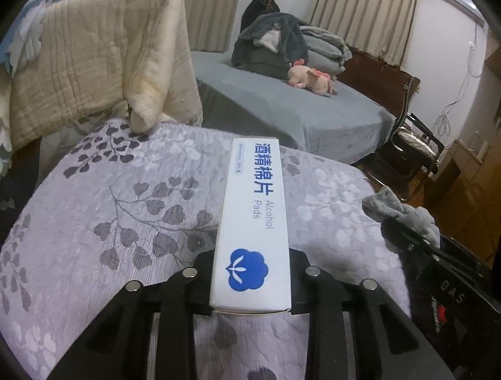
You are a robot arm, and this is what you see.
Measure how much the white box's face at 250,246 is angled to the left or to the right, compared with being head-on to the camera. 2 degrees right
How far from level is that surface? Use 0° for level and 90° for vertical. 12 degrees
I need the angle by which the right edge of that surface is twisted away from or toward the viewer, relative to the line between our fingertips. 1 degree away
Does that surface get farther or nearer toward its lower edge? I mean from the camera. nearer
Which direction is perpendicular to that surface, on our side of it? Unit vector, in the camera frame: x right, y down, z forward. (0.02, -0.62, -0.78)
